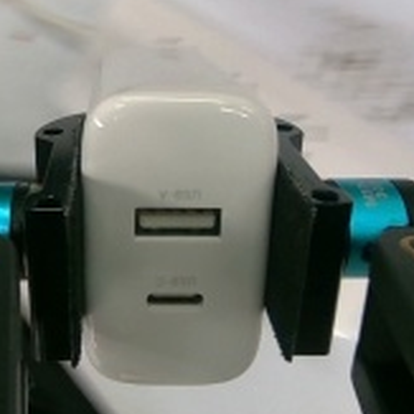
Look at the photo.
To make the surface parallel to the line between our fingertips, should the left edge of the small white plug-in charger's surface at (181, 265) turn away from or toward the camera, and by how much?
turn it toward the camera by 2 degrees
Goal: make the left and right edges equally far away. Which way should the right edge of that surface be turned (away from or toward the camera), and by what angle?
turn it toward the camera by 7 degrees
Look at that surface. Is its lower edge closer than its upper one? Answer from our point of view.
no
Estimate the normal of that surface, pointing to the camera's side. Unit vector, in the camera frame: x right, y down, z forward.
(0.14, 0.39, -0.91)
